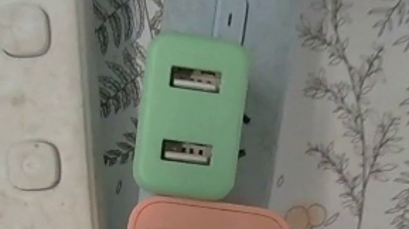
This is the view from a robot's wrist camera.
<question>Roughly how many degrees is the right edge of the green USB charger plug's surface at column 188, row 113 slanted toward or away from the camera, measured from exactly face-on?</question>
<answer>Away by 3 degrees</answer>
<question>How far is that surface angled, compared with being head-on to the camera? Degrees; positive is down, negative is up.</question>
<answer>-4</answer>
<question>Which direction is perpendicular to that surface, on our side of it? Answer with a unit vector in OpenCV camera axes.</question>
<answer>(0.07, -0.07, -0.99)</answer>
